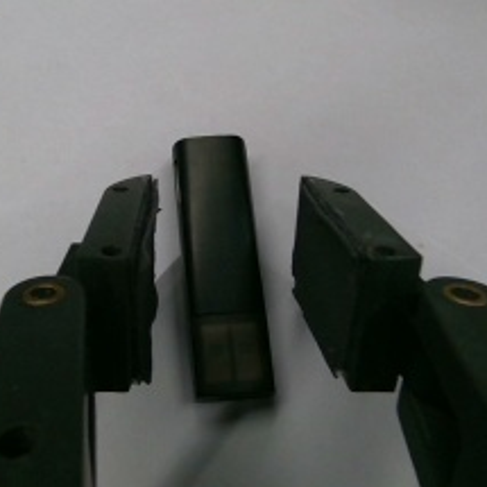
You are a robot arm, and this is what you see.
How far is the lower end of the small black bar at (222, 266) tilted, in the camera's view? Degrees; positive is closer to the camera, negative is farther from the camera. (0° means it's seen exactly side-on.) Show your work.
Ends: lower (238, 402); upper (207, 136)
Axis, upper to lower (right, down, forward): x=0.12, y=0.91, z=-0.40
Result: 23
